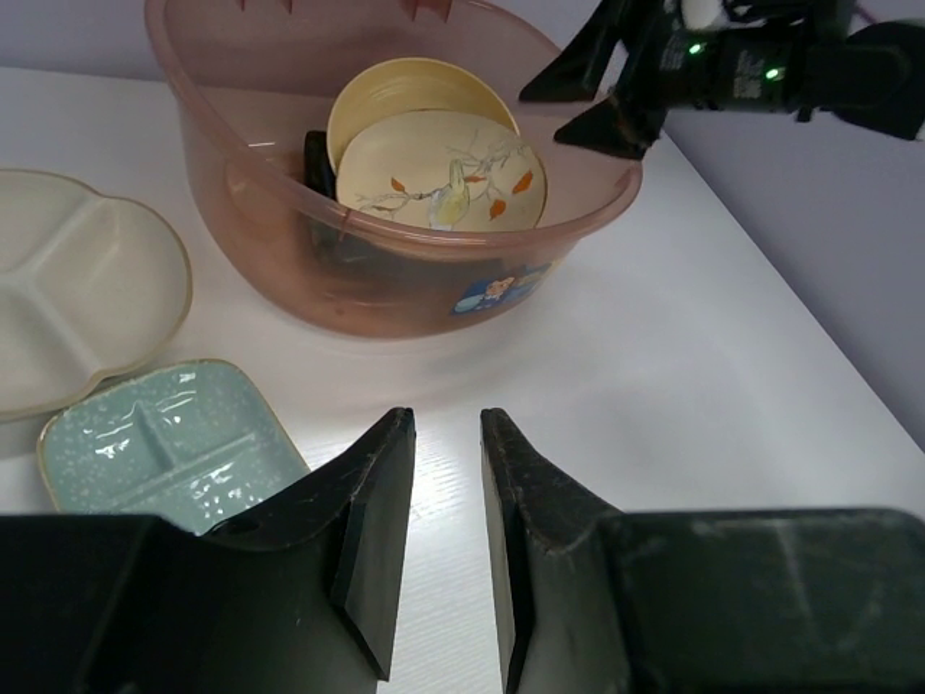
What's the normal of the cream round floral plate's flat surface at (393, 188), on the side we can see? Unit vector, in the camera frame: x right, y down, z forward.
[0.41, -0.43, -0.81]

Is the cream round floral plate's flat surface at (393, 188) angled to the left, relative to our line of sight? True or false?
false

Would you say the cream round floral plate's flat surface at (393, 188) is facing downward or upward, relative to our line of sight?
up

